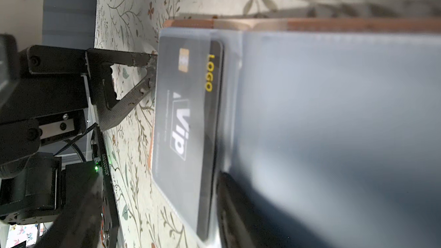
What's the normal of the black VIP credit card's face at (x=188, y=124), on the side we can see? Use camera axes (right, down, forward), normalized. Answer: x=-0.71, y=0.13, z=-0.69
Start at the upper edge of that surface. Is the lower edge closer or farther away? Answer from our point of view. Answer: farther away
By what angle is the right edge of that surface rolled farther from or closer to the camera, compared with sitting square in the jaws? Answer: 61 deg closer to the camera
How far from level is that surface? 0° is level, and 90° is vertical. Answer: 7 deg
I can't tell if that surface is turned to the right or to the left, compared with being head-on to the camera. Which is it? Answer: to the left
